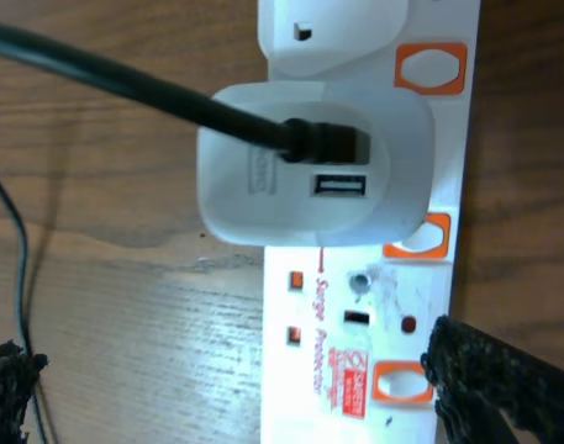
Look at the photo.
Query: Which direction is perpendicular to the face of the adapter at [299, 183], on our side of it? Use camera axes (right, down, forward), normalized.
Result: (-0.25, 0.18, -0.95)
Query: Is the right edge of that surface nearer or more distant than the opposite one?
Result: Nearer.
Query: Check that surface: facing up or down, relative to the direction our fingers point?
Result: Up.
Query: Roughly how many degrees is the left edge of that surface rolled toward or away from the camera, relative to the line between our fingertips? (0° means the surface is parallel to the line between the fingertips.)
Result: Away by 24 degrees.
